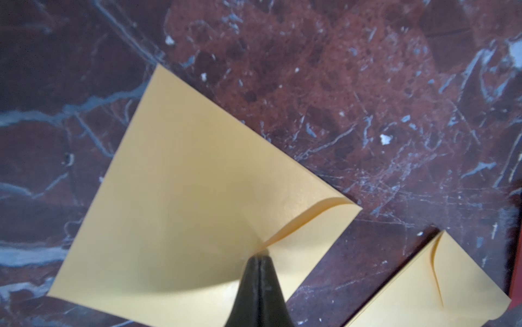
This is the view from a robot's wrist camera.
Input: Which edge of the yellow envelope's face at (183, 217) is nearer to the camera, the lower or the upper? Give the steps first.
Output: Normal (right, down, forward): [0.15, 0.29, -0.95]
Result: Upper.
